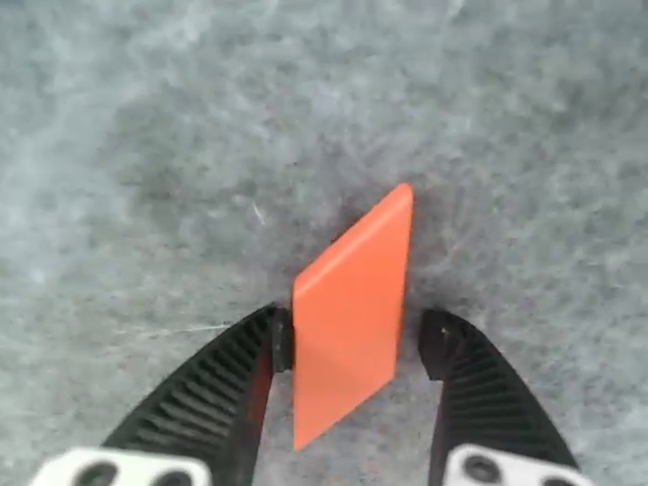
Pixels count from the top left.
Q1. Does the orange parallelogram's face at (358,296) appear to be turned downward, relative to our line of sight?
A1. yep

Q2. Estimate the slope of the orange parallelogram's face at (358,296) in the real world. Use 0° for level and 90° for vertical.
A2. 2 degrees

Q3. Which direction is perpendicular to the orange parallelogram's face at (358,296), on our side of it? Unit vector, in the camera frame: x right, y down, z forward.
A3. [0.02, 0.38, -0.92]

